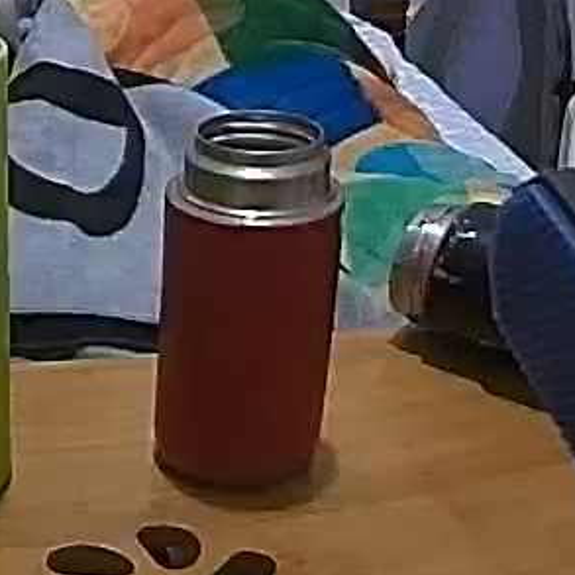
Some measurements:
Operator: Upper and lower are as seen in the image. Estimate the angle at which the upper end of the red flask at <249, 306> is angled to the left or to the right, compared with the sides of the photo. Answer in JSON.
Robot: {"direction": "right", "degrees": 4}
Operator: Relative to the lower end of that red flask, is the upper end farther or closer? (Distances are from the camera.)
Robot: closer
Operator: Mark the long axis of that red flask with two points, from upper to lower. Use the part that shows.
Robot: <261, 111> and <233, 499>
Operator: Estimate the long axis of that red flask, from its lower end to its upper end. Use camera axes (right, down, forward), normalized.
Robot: (0.05, -0.91, -0.41)
